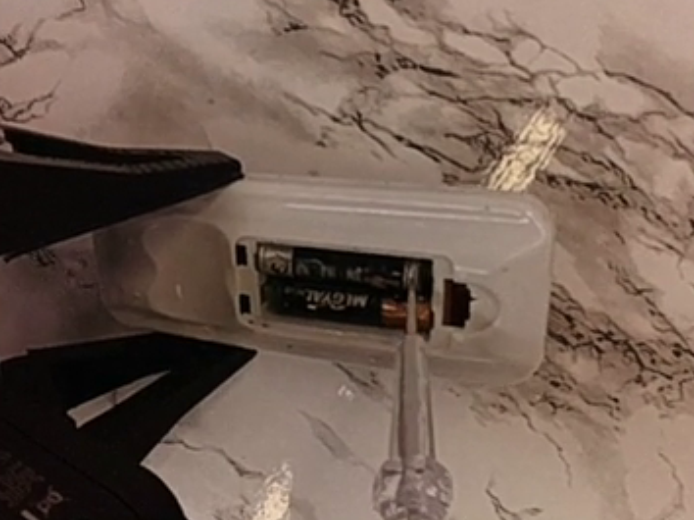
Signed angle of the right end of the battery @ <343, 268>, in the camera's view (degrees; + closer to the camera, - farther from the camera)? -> 17
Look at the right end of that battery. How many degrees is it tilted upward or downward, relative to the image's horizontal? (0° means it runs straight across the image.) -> Downward by 5°.
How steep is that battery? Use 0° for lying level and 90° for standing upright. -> 14°.
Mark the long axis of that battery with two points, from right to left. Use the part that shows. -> <432, 276> and <255, 259>
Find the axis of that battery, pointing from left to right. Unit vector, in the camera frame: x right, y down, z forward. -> (0.95, 0.08, -0.29)
